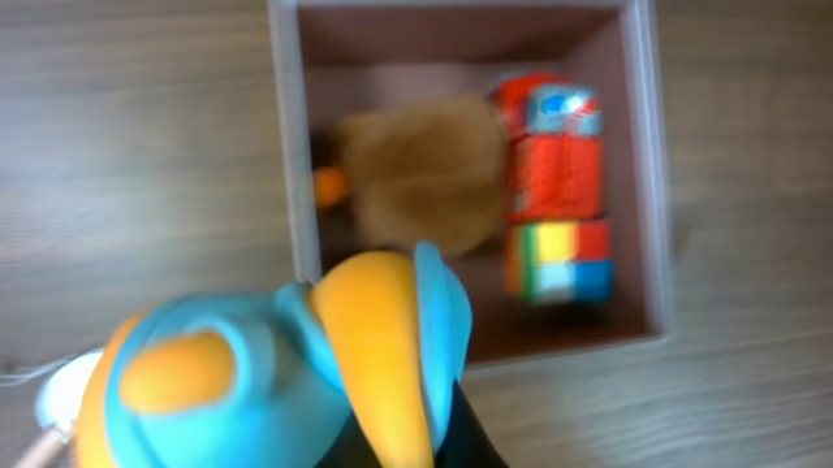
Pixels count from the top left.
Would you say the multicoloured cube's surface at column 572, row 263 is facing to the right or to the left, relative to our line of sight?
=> right
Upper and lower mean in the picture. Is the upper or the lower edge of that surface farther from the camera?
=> lower
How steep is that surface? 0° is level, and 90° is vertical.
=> 8°
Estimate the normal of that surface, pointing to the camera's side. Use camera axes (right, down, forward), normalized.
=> (0.13, 0.14, -0.98)
